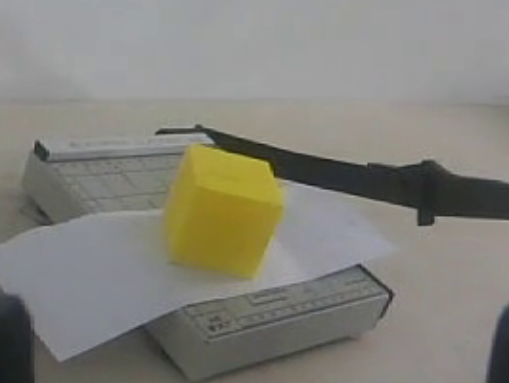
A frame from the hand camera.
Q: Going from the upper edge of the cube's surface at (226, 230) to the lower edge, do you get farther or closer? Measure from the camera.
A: farther
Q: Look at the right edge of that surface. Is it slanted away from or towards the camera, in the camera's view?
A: away from the camera
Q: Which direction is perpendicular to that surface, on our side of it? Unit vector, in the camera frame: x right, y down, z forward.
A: (0.16, 0.51, -0.85)
